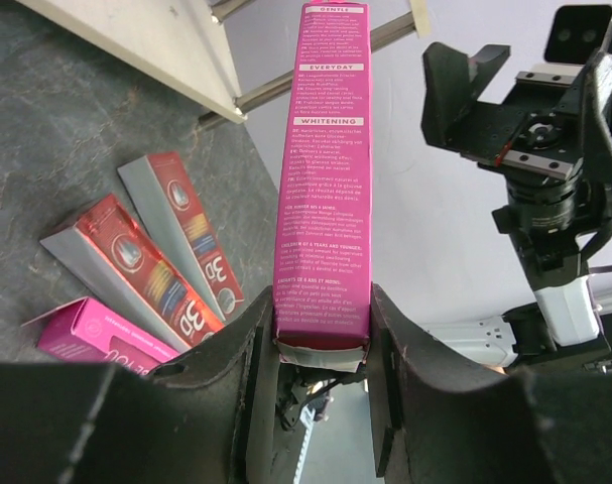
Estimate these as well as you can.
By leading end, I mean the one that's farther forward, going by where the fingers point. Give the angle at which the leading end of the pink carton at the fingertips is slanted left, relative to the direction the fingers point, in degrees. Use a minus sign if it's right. -3
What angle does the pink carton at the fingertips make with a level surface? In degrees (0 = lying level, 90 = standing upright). 11 degrees
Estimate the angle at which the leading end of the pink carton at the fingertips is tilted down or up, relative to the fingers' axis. up by 16 degrees
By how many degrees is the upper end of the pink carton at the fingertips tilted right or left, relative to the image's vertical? right by 3 degrees
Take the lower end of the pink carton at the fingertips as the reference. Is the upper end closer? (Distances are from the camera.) no
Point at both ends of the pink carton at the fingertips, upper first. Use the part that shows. 334,2 and 317,369
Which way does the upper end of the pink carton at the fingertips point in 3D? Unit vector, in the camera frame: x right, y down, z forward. (0.06, -0.91, 0.40)
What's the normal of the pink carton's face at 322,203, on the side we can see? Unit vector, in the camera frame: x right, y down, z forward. (-0.06, -0.40, -0.91)
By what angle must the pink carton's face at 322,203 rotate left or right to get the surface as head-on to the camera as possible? turn it right by 1 degree
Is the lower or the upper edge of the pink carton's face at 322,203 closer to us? lower
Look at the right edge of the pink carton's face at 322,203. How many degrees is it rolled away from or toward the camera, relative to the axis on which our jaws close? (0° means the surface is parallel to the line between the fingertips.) 0 degrees
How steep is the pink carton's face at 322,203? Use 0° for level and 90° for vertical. 66 degrees
